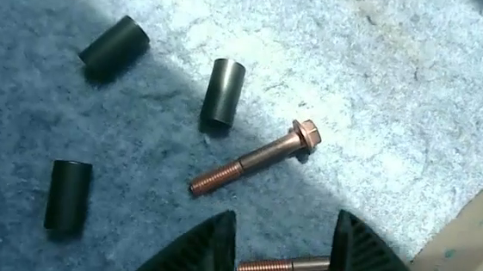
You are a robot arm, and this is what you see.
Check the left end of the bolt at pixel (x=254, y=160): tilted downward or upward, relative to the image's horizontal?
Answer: Down
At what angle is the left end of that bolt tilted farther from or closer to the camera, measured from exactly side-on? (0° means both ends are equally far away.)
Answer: 2 degrees closer
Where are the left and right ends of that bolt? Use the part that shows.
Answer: (x=190, y=191) and (x=317, y=129)
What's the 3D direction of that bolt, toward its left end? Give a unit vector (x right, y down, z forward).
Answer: x=-0.90, y=0.44, z=-0.02
